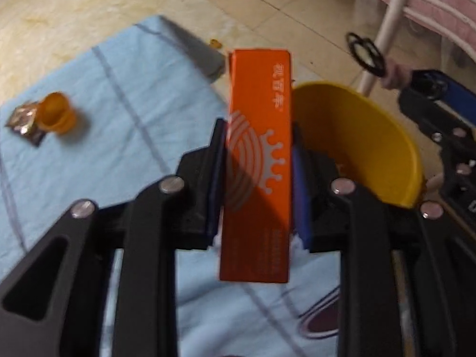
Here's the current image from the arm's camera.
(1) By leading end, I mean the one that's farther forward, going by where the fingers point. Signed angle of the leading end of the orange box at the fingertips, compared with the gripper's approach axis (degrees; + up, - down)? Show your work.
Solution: Ends: upper [263, 49]; lower [255, 283]
Axis, lower to upper (right, down, forward): [0.05, -0.99, 0.12]
Fingers: [0.04, -0.61, 0.79]
Result: 45
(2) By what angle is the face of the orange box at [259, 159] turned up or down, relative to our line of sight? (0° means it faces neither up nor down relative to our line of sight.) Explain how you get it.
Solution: Normal (right, down, forward): [-0.05, -0.12, -0.99]
Result: 11 deg up
